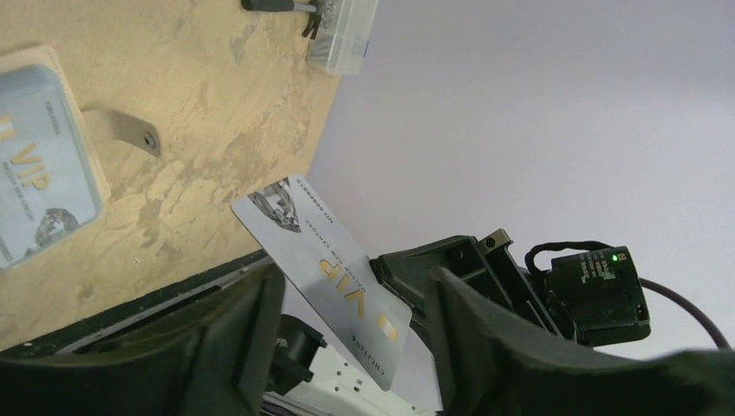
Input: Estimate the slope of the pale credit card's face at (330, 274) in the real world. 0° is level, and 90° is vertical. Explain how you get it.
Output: Normal (right, down, forward): [0.73, -0.54, -0.42]
Up: [0.93, 0.36, -0.10]
Result: 59°
